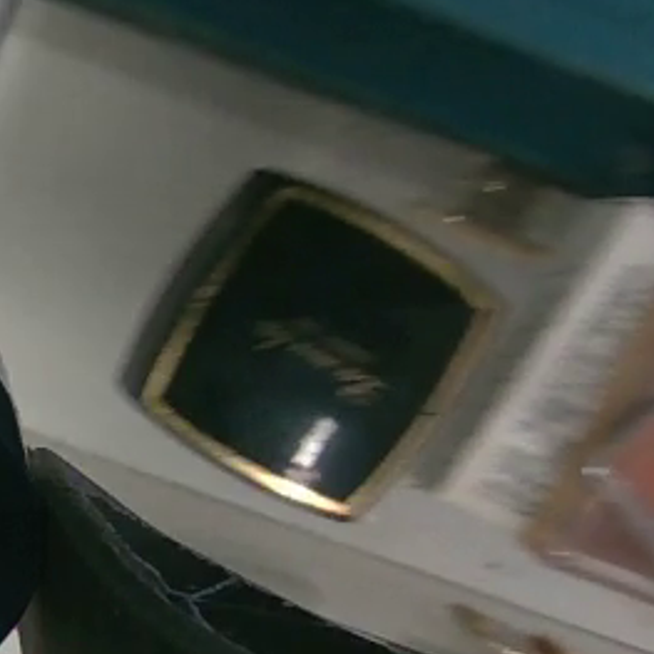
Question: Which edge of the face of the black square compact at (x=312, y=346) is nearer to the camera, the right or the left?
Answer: Left.

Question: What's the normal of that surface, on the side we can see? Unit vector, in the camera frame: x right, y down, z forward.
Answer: (0.42, 0.15, -0.90)

